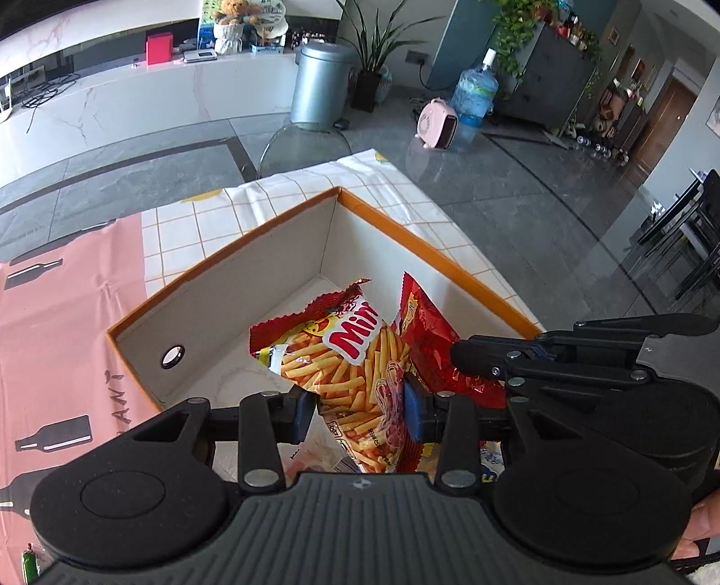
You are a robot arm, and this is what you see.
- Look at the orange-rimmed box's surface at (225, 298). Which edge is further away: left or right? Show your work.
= Normal (right, down, forward): x=0.79, y=0.55, z=-0.25
Result: right
